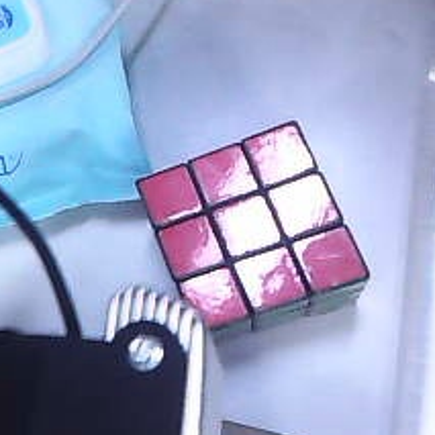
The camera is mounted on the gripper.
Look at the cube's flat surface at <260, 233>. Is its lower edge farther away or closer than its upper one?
Closer
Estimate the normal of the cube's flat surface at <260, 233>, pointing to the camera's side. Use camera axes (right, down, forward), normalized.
x=-0.02, y=-0.20, z=-0.98
